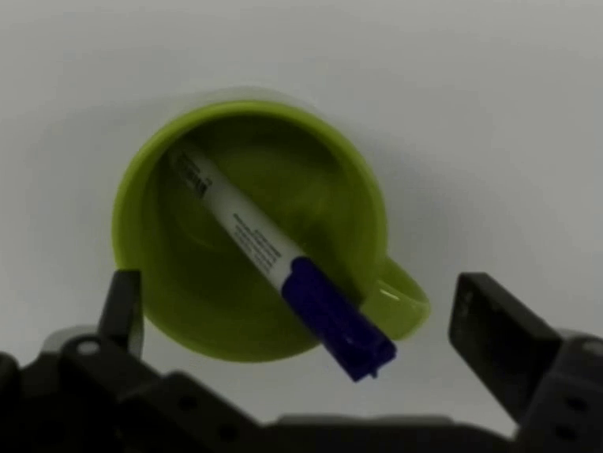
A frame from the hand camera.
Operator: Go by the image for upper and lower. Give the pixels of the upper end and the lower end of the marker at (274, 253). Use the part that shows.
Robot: (173, 145) and (382, 369)
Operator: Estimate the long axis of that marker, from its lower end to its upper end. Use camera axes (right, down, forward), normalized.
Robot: [-0.58, -0.57, 0.59]
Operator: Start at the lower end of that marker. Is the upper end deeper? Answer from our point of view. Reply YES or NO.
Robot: YES
